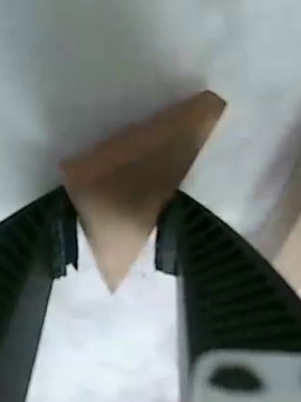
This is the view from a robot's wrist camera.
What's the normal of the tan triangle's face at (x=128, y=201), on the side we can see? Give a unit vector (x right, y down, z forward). x=0.23, y=0.39, z=-0.89
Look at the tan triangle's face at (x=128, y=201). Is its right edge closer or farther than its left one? Farther.
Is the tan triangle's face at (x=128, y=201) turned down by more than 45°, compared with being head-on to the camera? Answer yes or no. No.
